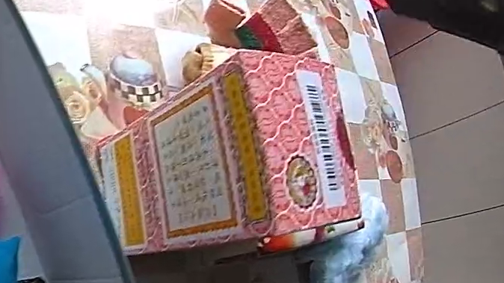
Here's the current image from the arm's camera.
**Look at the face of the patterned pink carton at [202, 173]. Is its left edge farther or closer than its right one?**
Farther

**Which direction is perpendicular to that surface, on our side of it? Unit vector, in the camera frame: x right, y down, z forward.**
[-0.68, 0.02, -0.73]

